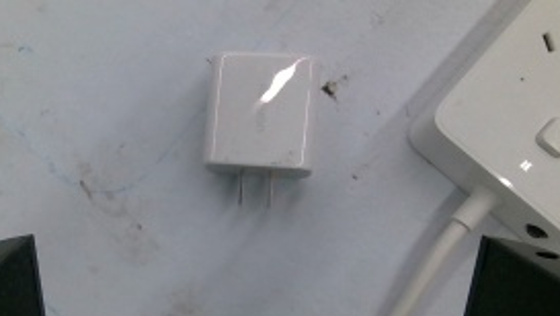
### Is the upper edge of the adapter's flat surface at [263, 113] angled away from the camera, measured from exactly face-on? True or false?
True.

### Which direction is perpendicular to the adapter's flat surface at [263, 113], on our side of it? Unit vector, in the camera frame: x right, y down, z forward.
[0.02, -0.21, -0.98]

